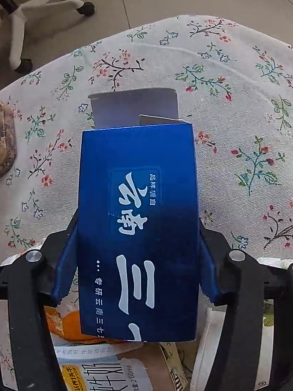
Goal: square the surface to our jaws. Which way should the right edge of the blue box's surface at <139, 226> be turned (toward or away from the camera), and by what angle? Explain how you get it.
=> Normal (right, down, forward): [-0.12, -0.12, -0.99]
Line between the fingertips: [1.00, 0.00, 0.05]
Result: turn it away from the camera by 9°
